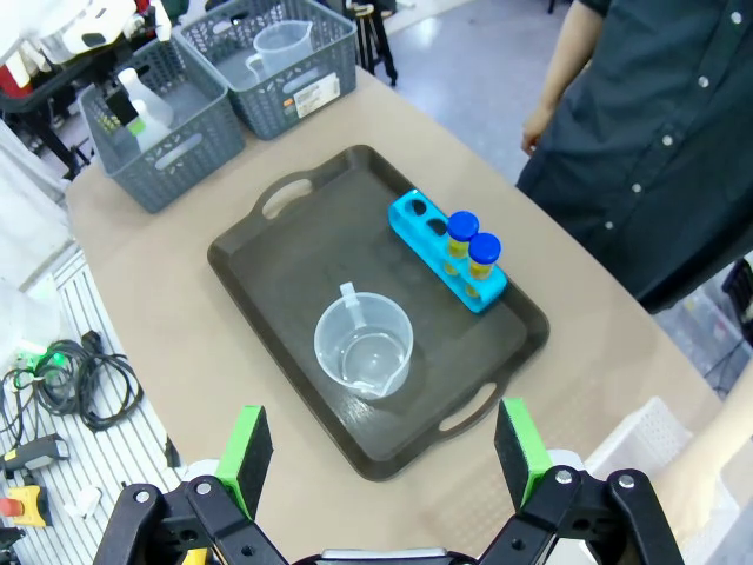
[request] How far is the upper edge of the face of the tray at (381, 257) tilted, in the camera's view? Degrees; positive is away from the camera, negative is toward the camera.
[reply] 27
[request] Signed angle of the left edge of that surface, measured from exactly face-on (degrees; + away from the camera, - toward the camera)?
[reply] 4
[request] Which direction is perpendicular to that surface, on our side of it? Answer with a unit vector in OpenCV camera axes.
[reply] (-0.08, -0.40, -0.91)
